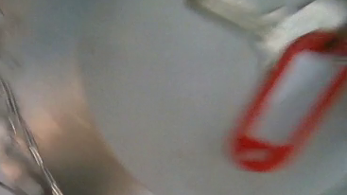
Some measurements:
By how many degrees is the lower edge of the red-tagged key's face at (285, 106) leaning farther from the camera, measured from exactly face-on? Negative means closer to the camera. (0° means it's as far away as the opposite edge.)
12
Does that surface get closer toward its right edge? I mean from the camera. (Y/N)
N
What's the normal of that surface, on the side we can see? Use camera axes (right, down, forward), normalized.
x=0.12, y=0.15, z=-0.98
